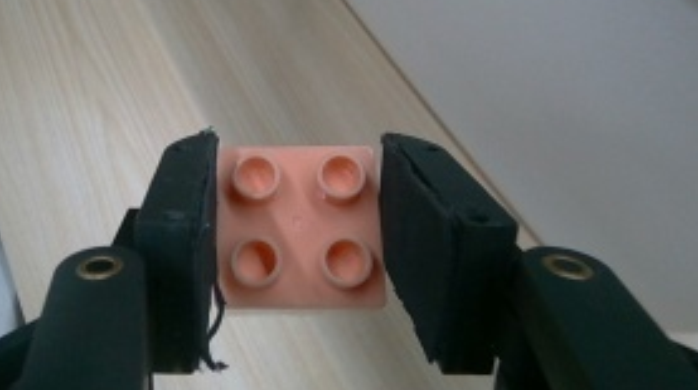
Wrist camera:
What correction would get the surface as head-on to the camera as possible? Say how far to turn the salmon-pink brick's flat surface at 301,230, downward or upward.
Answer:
turn it 11° downward
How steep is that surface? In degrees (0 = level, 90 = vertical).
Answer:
8°
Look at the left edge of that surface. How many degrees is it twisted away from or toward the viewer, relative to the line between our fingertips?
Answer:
1° away from the viewer
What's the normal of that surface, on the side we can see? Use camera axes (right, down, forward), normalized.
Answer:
[0.16, -0.25, -0.95]
